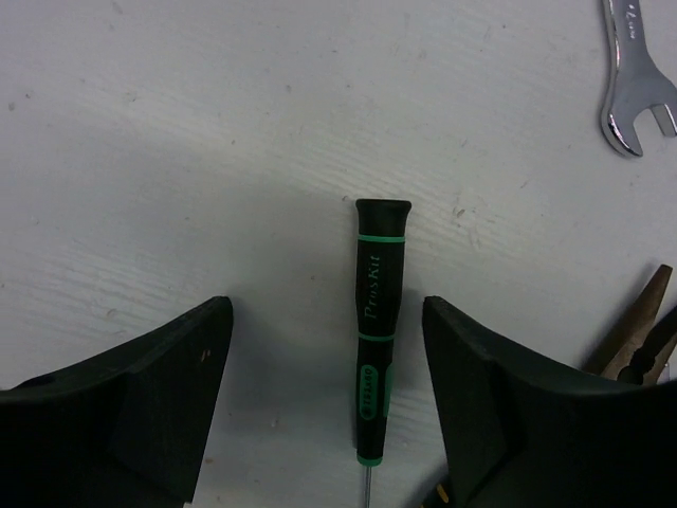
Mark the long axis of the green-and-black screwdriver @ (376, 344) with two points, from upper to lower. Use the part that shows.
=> (384, 199) and (366, 507)
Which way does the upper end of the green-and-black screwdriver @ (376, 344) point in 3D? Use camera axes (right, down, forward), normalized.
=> x=0.04, y=-0.98, z=-0.19
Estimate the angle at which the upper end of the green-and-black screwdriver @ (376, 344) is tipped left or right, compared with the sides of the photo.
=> 3° right
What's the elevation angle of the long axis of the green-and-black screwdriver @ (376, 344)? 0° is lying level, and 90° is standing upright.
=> 6°
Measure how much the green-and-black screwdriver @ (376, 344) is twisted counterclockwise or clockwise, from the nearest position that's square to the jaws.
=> 3° clockwise
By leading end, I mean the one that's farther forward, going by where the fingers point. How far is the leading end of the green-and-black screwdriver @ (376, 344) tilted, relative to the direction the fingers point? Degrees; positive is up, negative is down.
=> 51
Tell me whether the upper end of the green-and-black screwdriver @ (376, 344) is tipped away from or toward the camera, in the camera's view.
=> toward
